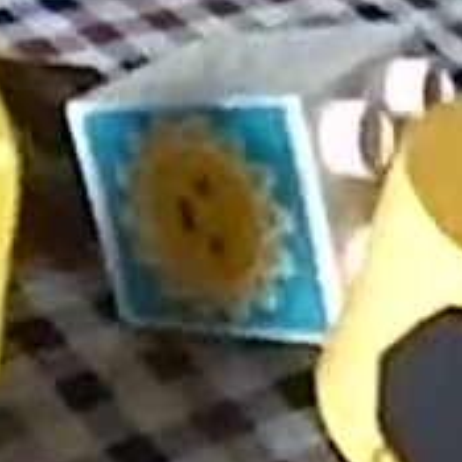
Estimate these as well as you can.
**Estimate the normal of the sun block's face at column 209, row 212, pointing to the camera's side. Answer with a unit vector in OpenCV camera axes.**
(-0.55, 0.32, -0.77)

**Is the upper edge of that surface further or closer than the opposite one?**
Closer

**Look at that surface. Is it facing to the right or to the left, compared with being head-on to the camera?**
To the left

